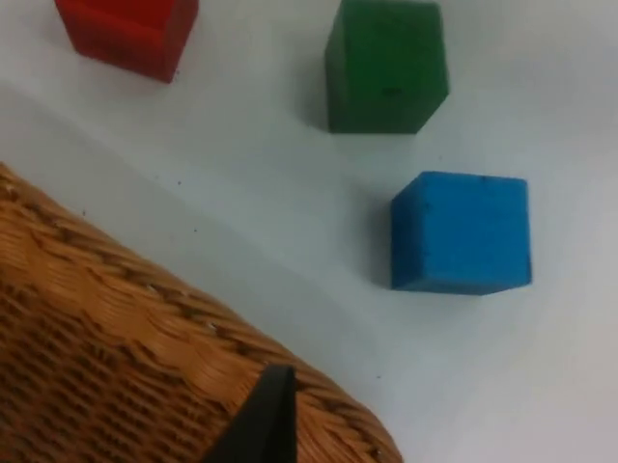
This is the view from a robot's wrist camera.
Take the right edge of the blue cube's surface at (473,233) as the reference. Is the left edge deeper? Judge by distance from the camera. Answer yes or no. no
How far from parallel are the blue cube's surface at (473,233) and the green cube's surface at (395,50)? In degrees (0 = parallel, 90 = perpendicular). 1°
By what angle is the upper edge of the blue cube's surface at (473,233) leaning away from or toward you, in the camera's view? away by 15°
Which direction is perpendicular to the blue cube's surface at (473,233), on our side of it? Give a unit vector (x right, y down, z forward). x=0.14, y=-0.24, z=-0.96
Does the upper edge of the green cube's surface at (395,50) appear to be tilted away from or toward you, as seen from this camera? away
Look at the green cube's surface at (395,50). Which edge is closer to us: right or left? left
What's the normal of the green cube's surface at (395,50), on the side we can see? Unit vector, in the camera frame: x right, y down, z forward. x=0.14, y=-0.23, z=-0.96
